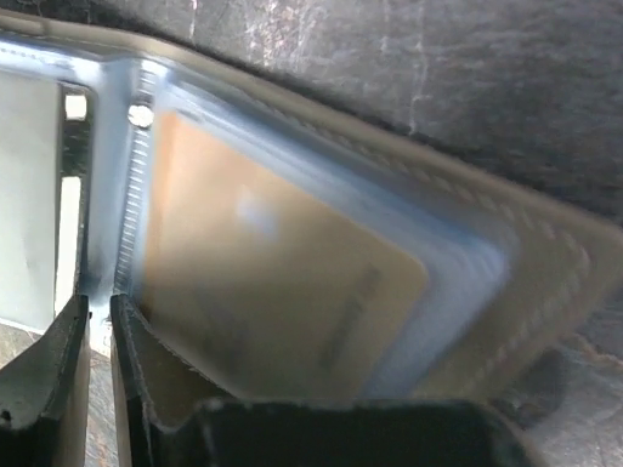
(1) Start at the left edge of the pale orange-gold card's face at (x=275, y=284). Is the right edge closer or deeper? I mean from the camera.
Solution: Closer
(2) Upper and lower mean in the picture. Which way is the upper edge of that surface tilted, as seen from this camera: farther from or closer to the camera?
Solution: Closer to the camera
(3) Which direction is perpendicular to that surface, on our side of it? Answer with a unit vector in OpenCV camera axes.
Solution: x=-0.37, y=0.42, z=-0.83
